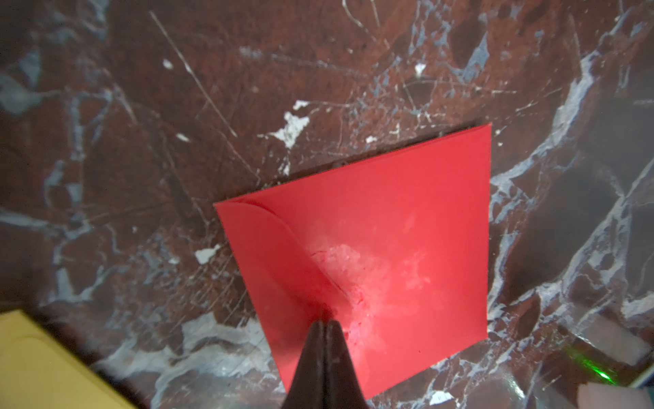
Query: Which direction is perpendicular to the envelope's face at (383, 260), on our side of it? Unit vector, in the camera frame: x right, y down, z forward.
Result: (0.27, 0.24, -0.93)
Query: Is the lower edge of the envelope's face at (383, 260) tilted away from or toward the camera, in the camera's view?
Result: away from the camera
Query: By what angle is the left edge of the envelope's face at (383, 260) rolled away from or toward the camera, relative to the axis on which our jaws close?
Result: 15 degrees toward the camera
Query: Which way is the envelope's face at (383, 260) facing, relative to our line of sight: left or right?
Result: right
